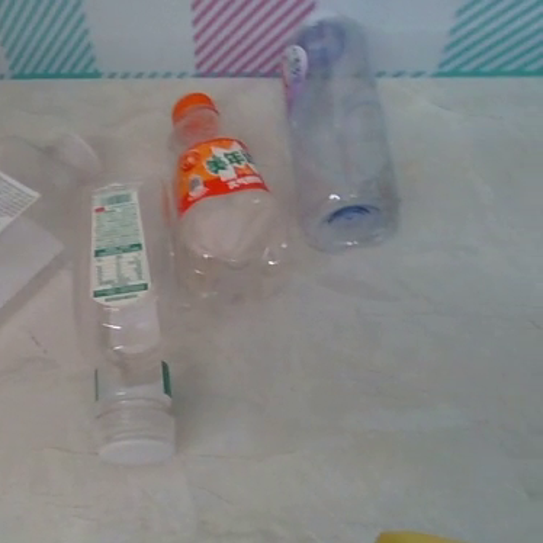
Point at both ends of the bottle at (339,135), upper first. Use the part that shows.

(320,13) and (357,246)

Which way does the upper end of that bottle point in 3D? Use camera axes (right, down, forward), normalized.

(-0.08, -0.85, 0.52)

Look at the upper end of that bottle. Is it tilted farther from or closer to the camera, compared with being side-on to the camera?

farther

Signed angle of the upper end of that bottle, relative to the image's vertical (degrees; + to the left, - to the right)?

9

